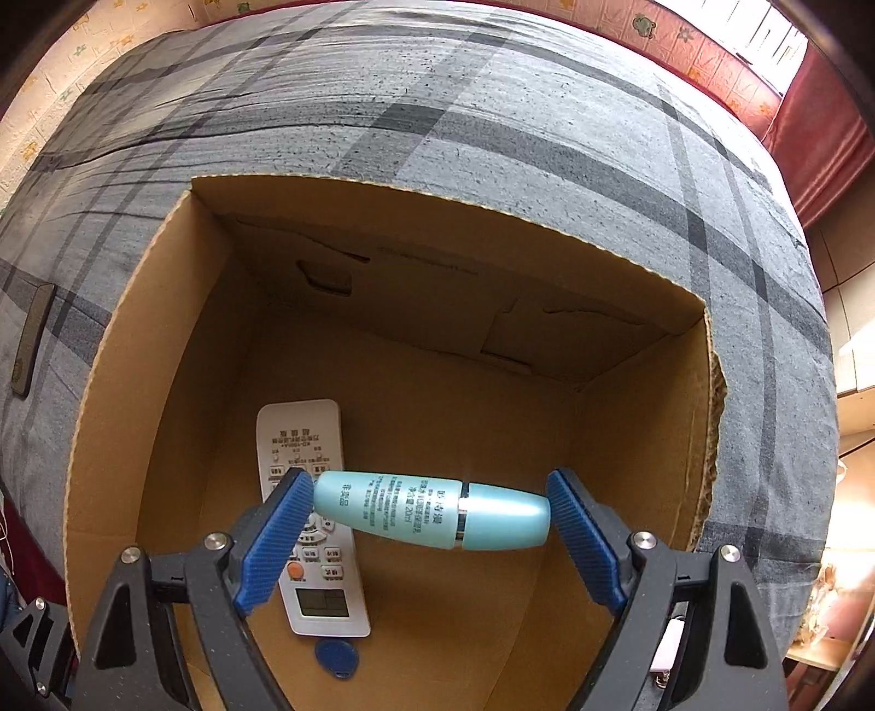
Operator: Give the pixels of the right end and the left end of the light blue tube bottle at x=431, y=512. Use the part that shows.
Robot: x=549, y=525 and x=314, y=488
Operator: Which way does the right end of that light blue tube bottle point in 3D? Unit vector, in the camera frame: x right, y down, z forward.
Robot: (0.99, 0.12, -0.10)
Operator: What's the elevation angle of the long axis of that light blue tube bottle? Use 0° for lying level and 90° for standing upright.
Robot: 6°
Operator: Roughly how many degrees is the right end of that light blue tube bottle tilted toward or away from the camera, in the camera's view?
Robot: toward the camera by 3°
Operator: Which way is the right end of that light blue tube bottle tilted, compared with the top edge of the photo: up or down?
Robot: down
